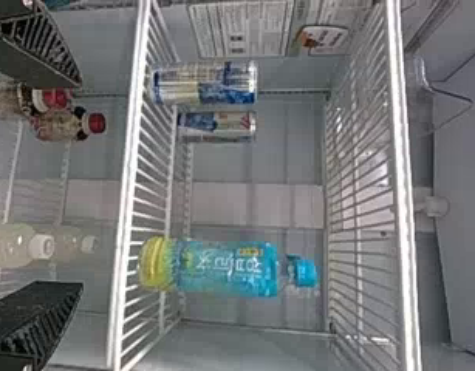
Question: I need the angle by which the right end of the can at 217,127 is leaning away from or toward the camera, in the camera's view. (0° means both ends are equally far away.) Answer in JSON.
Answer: {"direction": "toward", "degrees": 5}

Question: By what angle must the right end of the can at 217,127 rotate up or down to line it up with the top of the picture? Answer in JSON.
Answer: {"turn": "down", "degrees": 1}

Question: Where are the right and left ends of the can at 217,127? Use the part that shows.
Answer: 256,126 and 178,127

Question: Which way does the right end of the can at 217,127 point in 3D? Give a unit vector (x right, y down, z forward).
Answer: (1.00, 0.01, -0.02)

